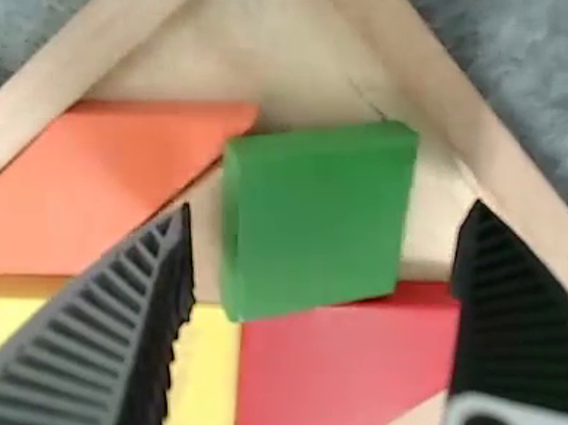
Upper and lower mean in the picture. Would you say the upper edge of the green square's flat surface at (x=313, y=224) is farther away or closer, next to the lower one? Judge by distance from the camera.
closer

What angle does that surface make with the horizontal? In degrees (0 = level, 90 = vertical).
15 degrees

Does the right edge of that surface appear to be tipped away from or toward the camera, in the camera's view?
away from the camera

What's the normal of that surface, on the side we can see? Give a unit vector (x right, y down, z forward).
x=0.31, y=0.48, z=-0.82

